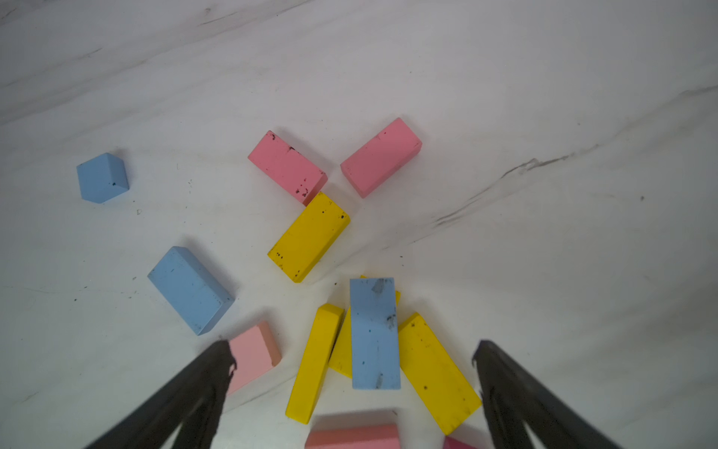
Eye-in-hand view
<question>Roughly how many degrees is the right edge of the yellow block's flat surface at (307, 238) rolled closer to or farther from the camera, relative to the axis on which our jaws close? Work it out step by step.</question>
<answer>Normal (right, down, forward): [-0.03, -0.20, -0.98]
Line between the fingertips: [1.00, 0.01, 0.03]
Result: 4° closer</answer>
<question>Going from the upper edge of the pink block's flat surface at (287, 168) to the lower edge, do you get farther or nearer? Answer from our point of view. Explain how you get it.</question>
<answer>Normal (right, down, forward): [-0.05, -0.17, -0.98]
Result: nearer</answer>
